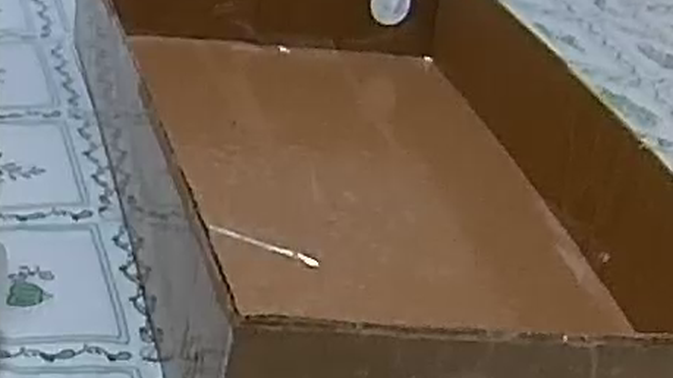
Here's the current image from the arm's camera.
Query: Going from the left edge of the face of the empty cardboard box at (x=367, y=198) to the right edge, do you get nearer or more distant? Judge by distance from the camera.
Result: More distant
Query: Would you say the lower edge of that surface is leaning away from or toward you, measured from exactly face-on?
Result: Toward me
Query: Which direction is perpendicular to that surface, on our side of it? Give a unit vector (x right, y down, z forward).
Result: [0.22, -0.86, -0.47]
